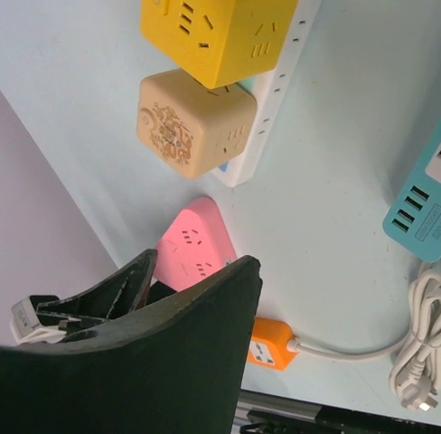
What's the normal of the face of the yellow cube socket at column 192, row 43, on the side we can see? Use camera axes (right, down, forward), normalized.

(-0.66, 0.49, -0.57)

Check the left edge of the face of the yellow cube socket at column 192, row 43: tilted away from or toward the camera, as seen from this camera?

away from the camera

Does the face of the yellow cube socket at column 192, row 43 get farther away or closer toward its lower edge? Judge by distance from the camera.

farther away

